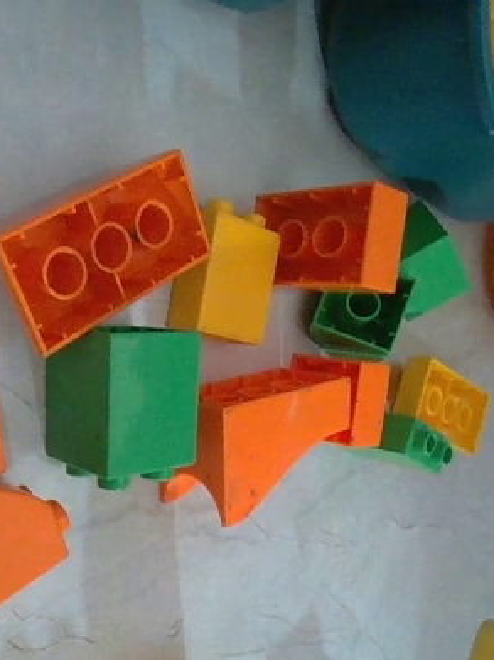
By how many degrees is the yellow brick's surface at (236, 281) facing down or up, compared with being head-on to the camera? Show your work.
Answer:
Normal (right, down, forward): [0.73, 0.07, -0.68]
Result: 1° down
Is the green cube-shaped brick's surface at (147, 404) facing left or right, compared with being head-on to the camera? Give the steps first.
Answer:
Normal (right, down, forward): [0.72, 0.06, -0.69]
Result: right
